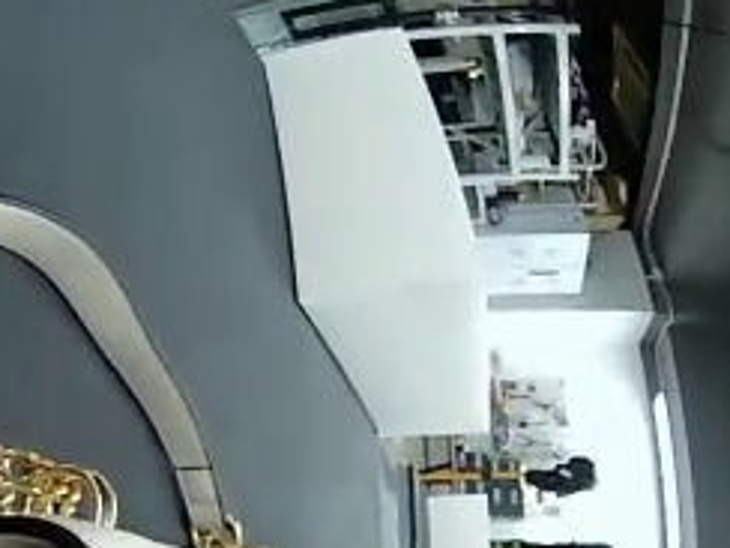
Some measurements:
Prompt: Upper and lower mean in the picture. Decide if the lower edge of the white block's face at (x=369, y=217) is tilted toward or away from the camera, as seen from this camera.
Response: Toward the camera

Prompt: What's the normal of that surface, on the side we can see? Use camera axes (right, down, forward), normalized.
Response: (-0.15, -0.51, -0.85)

